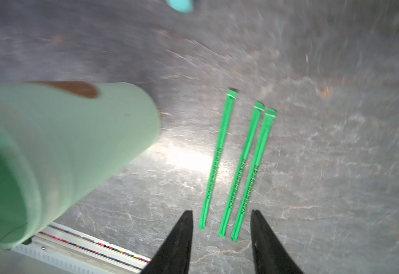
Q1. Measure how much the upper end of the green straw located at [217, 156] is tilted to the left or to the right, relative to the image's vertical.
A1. right by 13°

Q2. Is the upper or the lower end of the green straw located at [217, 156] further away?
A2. lower

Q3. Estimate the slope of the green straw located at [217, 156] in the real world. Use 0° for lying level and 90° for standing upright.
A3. 1°

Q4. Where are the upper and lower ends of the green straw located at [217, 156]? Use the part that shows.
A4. [232, 90] and [200, 229]

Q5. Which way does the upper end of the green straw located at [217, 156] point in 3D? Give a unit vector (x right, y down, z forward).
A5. [0.18, -0.92, -0.34]

